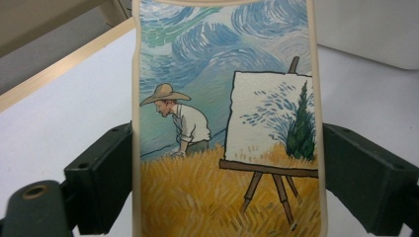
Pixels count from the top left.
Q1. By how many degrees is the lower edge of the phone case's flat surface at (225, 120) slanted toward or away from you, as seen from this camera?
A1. 5 deg toward

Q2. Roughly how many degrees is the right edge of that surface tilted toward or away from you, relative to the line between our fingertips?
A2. 1 deg away

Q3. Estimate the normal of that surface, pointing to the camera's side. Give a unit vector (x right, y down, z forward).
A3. x=0.02, y=-0.09, z=-1.00

